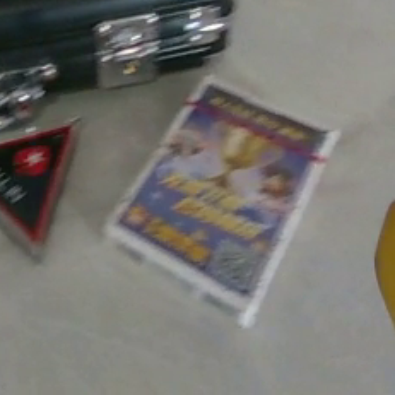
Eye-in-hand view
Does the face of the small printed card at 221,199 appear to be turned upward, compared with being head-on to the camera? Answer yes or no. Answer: Yes
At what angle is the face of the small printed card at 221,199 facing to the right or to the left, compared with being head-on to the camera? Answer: Right by 7 deg
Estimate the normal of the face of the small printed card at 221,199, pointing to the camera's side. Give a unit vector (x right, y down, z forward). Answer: (0.07, -0.50, -0.86)
